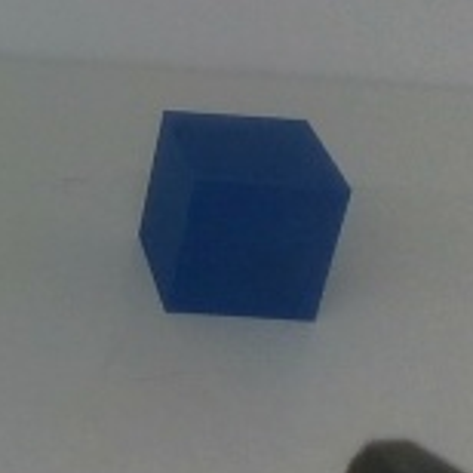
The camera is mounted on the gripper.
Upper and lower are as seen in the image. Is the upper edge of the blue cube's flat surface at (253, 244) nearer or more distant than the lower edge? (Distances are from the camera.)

Nearer.

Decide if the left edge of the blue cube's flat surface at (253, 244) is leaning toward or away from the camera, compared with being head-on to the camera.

Toward.

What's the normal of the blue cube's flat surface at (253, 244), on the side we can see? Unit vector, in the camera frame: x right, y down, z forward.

x=0.14, y=0.55, z=-0.82

